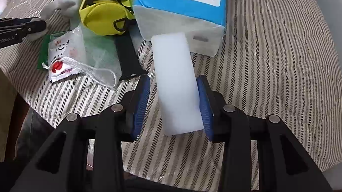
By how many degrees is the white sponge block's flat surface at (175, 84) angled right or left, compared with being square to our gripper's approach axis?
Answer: 4 deg left
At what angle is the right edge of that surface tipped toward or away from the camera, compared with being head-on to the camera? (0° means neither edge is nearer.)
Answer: 2 deg toward
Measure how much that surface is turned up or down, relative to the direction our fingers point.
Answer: 42 deg up
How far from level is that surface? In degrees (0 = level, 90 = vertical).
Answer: 9 deg
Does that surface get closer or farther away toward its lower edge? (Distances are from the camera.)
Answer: closer
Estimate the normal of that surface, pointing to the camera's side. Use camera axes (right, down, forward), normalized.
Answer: [-0.07, -0.12, -0.99]
